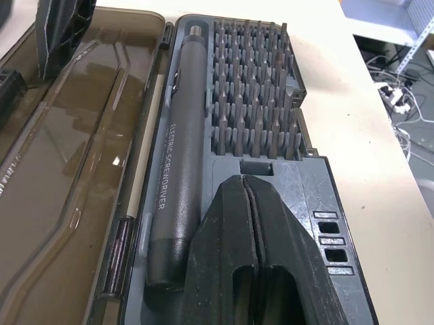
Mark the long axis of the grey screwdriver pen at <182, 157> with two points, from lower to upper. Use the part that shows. <167, 288> and <197, 26>
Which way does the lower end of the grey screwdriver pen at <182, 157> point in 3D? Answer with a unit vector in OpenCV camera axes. (-0.01, 0.80, -0.60)
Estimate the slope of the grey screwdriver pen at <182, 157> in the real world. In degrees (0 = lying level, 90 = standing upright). 0 deg
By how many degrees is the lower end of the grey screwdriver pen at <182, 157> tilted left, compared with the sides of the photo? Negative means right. 6
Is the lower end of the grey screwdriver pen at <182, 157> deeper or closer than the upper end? Closer
